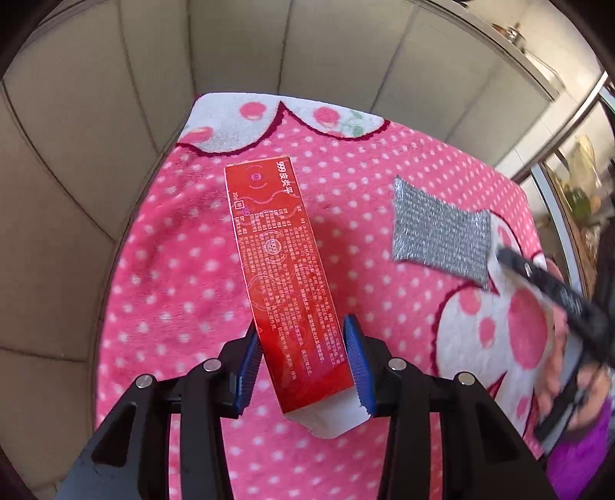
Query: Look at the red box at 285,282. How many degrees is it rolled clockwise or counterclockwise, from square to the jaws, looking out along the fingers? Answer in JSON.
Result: {"direction": "CCW", "degrees": 17}
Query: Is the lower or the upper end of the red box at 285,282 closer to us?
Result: the lower end
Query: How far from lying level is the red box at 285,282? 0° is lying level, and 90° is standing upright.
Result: 8 degrees
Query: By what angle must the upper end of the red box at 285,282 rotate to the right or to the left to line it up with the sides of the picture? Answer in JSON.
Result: {"turn": "right", "degrees": 15}
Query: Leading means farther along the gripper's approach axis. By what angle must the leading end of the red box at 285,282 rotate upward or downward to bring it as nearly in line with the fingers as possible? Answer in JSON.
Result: {"turn": "down", "degrees": 64}
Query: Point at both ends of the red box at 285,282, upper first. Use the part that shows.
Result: 256,159 and 320,404
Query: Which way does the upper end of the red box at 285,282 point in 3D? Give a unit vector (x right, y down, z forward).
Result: [-0.26, -0.94, 0.22]
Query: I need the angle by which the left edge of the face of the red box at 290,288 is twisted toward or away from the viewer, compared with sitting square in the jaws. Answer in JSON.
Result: {"direction": "toward", "degrees": 10}
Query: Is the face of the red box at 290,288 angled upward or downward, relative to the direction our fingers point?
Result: up
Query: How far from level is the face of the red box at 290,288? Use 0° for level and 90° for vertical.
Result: 8 degrees
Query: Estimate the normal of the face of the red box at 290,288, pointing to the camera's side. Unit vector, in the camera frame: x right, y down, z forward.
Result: [0.19, -0.27, -0.94]
